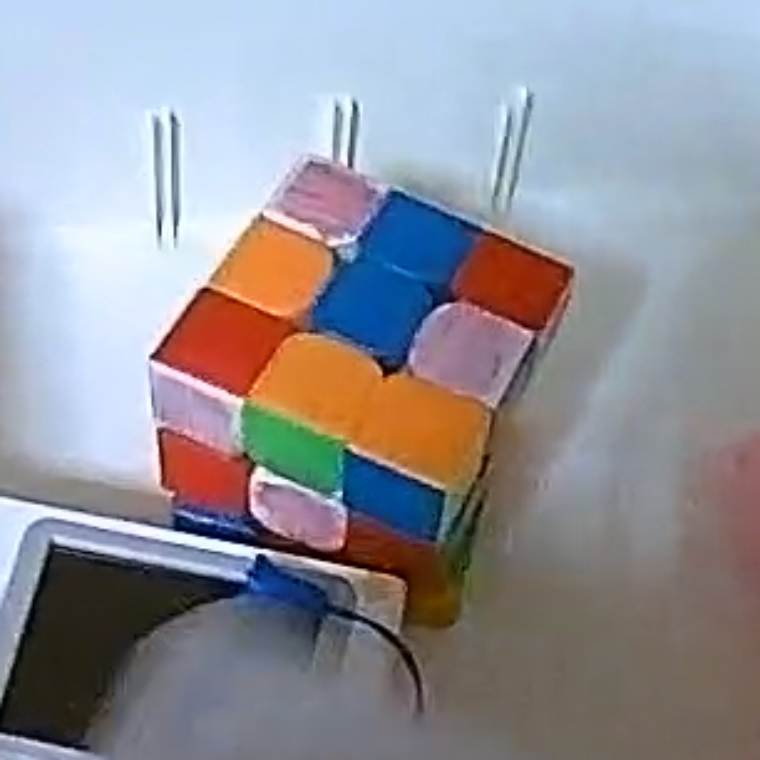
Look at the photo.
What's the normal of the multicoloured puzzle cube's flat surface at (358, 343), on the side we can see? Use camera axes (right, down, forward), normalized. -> x=0.09, y=-0.57, z=-0.82
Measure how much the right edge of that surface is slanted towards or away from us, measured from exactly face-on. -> 6 degrees away.
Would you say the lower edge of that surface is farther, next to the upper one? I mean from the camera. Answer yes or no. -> No.
